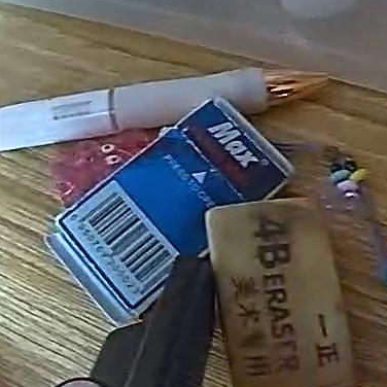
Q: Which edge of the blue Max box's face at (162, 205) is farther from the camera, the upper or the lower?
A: Upper.
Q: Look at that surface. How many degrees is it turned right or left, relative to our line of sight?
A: 4 degrees left.
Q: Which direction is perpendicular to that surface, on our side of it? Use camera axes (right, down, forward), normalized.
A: [-0.03, -0.32, -0.95]
